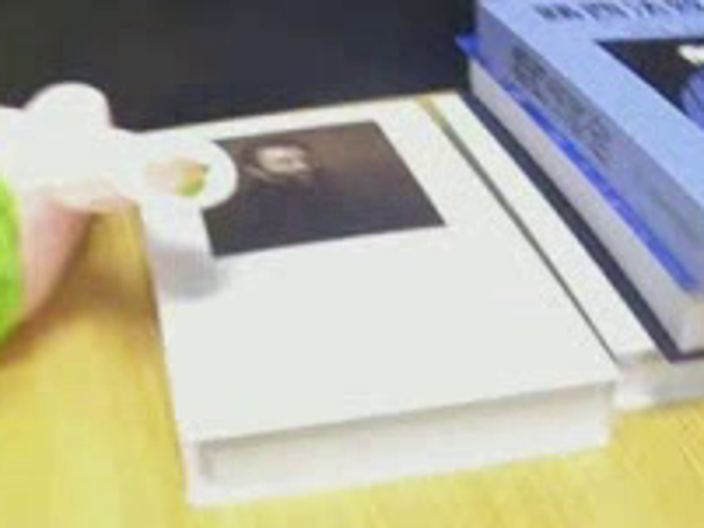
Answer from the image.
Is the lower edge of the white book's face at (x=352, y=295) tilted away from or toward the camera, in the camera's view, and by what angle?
toward by 54 degrees

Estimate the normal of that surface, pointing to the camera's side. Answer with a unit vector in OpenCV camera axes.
[-0.04, -0.82, -0.56]

